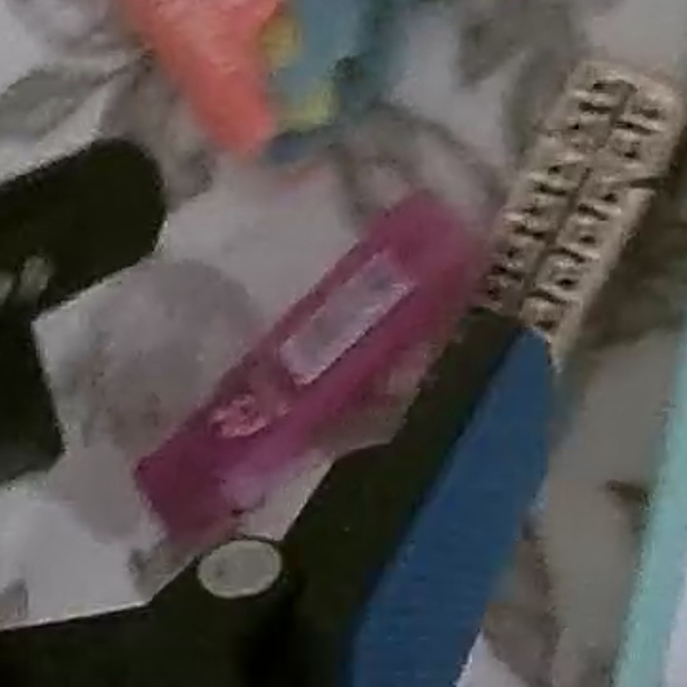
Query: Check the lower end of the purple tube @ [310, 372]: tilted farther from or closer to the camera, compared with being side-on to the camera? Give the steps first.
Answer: Ends: lower [161, 525]; upper [462, 221]
Axis, upper to lower (right, down, forward): x=-0.69, y=0.67, z=0.29
Result: Farther.
